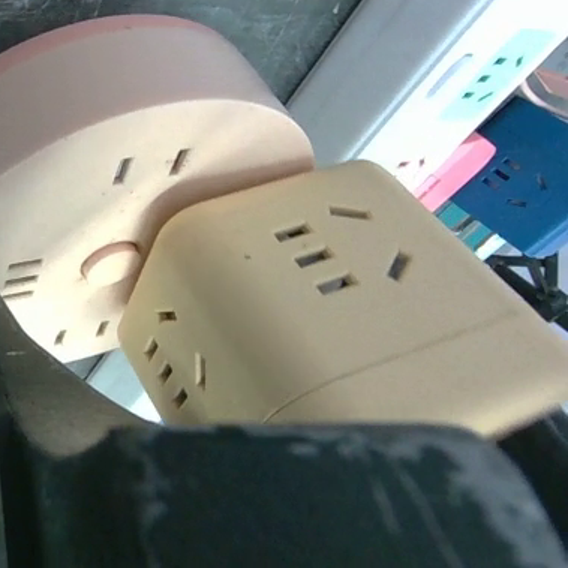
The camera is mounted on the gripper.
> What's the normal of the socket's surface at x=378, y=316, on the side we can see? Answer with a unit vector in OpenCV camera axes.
(0.19, -0.69, -0.70)
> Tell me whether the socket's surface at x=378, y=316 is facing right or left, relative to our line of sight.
Right
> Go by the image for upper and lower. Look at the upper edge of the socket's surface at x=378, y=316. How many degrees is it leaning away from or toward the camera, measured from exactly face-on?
43 degrees away from the camera
